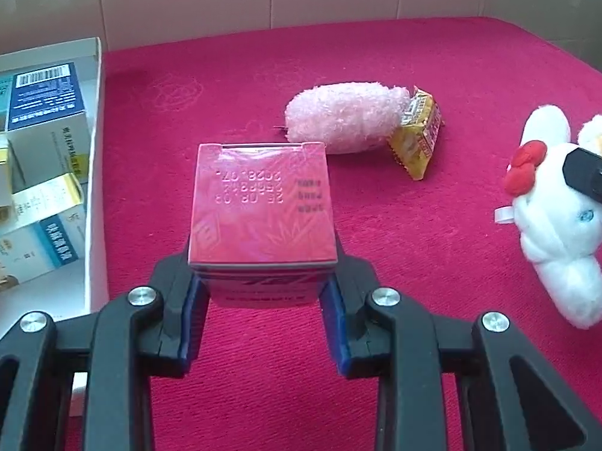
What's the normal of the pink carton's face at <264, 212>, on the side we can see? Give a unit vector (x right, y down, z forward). (0.09, -0.34, -0.94)
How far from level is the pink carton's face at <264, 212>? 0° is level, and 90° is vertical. 20°
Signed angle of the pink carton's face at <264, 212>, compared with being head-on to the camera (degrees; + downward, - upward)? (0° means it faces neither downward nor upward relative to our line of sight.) -22
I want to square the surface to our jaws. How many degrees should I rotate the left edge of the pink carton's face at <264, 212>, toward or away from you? turn it toward me by 1°
